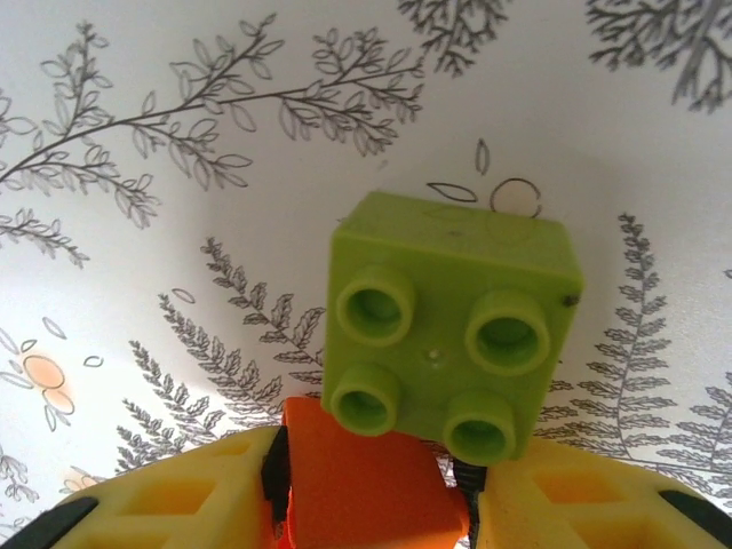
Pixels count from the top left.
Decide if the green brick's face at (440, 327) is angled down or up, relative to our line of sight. down
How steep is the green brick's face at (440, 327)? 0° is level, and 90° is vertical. 4 degrees
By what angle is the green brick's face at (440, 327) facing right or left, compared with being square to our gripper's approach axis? 14 degrees left
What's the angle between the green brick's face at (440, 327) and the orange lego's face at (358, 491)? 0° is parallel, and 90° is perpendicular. 77 degrees
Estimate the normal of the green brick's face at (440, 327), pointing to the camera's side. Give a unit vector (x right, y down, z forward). [-0.24, 0.38, -0.90]
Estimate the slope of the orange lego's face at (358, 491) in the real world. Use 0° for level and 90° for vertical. 81 degrees
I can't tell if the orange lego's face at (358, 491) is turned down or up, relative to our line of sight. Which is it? up
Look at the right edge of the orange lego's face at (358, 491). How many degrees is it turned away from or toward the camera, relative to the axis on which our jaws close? 13 degrees away
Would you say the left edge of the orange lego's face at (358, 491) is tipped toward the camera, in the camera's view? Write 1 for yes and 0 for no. 1
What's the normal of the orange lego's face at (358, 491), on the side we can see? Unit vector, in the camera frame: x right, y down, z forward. [0.20, -0.76, -0.62]
